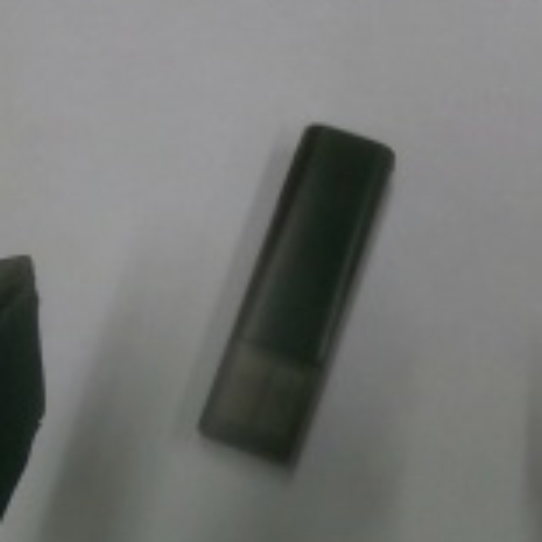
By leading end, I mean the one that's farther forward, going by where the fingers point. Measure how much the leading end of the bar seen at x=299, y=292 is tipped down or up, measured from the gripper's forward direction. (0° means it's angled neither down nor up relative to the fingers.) 49° up
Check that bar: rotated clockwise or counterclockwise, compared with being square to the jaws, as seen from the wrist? Clockwise
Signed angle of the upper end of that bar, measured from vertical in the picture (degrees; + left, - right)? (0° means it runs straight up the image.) -17
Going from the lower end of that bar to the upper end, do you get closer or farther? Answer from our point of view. Farther
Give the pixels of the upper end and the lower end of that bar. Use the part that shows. x=349, y=132 and x=249, y=454
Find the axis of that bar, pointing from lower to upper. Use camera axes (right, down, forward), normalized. [0.29, -0.88, 0.37]
